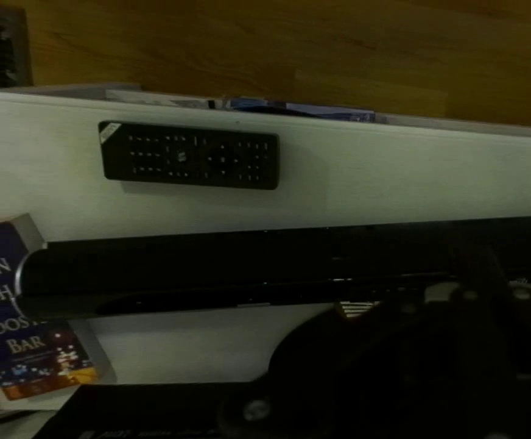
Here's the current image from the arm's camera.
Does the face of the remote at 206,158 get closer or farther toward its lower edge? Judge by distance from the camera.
Farther.
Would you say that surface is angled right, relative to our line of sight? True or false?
False.
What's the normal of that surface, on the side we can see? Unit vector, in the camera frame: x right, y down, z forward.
[-0.17, 0.32, -0.93]
